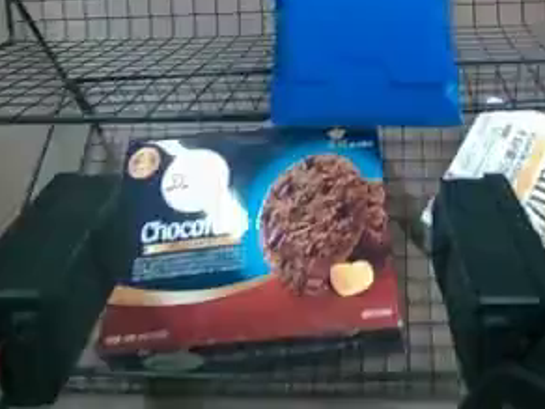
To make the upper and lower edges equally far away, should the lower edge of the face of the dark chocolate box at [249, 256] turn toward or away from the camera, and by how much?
Turn it away from the camera by 23 degrees.
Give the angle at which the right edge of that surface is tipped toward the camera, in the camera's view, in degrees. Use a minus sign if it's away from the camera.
12
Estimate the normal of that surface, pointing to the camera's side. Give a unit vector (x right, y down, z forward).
(-0.16, -0.44, -0.88)
